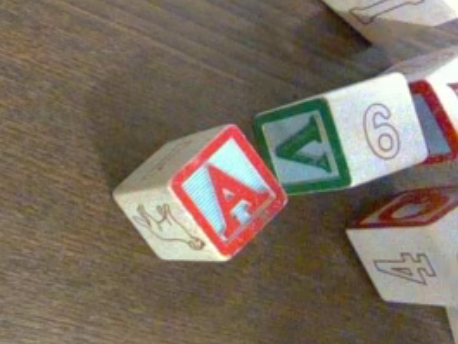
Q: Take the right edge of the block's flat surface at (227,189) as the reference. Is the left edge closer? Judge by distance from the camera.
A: Yes.
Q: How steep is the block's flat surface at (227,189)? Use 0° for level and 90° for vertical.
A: 1°.
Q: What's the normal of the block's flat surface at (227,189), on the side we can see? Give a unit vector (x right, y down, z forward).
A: [0.62, -0.12, -0.77]
